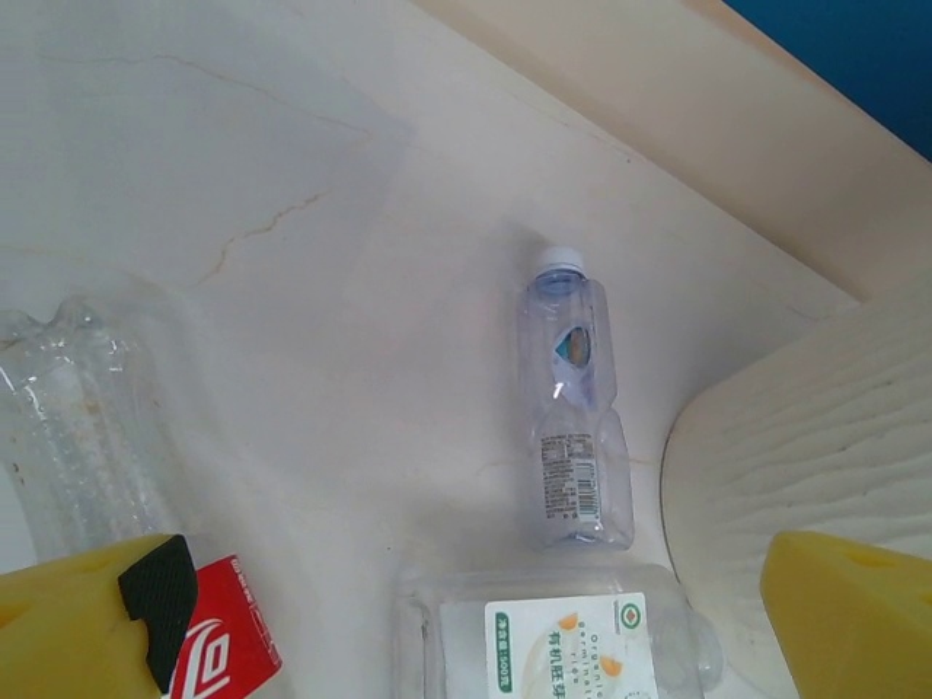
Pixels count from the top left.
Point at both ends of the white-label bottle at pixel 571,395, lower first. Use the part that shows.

587,550 and 555,247

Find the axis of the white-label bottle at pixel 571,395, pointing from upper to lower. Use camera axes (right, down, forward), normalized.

(0.00, 0.85, -0.52)

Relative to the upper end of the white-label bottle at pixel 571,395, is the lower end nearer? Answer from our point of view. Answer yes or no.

Yes.

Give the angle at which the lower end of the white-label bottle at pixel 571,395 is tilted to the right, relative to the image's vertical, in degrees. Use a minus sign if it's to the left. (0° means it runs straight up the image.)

6

